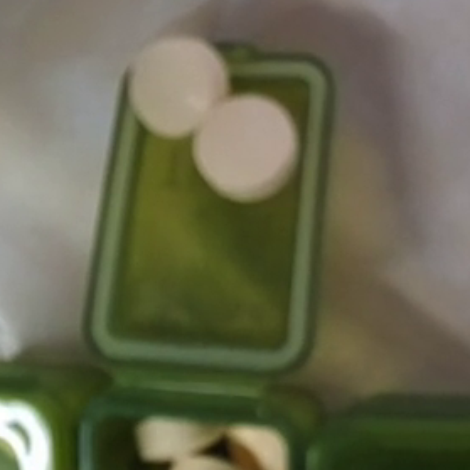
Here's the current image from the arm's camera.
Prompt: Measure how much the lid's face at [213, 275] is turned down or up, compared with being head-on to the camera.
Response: 7° up

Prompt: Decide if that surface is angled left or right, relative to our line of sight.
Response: Left

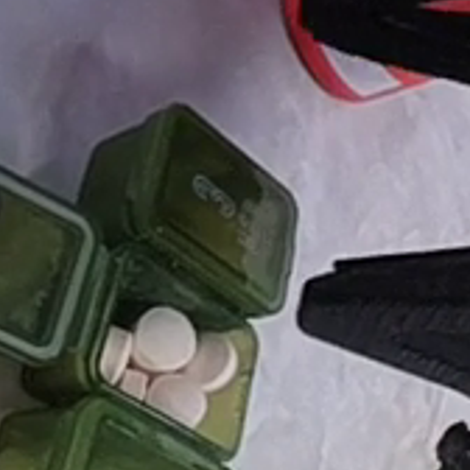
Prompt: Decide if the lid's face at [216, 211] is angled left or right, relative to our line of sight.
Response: Right

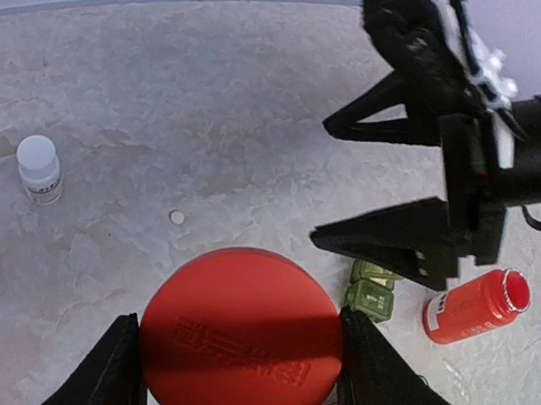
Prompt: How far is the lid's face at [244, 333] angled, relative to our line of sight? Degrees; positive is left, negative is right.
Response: -1

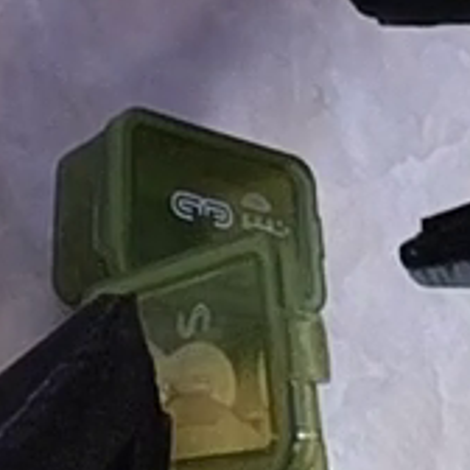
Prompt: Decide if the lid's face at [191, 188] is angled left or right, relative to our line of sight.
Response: Right

